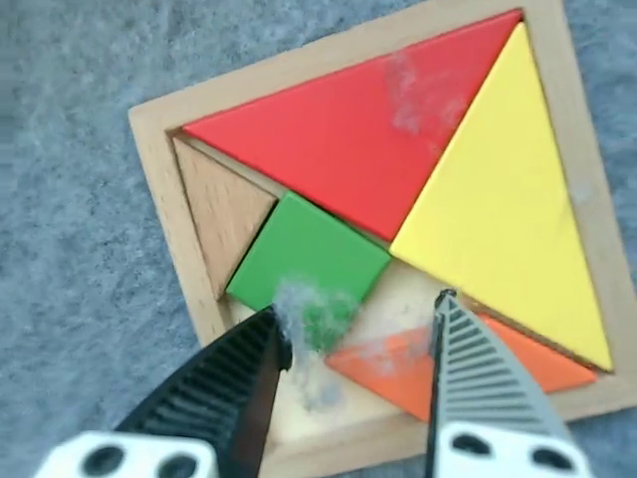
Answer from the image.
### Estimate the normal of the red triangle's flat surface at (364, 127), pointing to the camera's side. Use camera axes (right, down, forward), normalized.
[-0.12, 0.10, -0.99]

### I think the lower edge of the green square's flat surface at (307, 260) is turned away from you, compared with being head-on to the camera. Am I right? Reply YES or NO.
YES

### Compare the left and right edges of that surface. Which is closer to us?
Right.

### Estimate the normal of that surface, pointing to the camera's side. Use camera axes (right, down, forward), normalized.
[-0.12, 0.11, -0.99]

